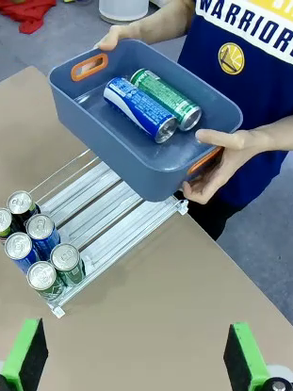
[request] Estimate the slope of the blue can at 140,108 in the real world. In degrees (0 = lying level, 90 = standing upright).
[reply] 1°
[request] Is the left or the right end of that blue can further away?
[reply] left
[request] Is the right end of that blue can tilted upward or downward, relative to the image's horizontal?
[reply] down
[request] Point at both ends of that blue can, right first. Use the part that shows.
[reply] 172,134 and 107,83
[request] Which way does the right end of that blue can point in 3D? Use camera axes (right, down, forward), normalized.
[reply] x=0.69, y=0.66, z=-0.30
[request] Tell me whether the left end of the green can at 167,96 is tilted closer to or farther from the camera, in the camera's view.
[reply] farther
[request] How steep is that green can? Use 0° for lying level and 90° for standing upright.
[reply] 0°
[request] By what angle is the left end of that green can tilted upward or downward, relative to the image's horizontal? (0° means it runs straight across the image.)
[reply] 37° up
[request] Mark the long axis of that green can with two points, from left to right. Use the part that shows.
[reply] 135,72 and 198,121
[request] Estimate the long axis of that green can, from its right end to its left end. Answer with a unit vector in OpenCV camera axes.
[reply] x=-0.69, y=-0.66, z=0.30
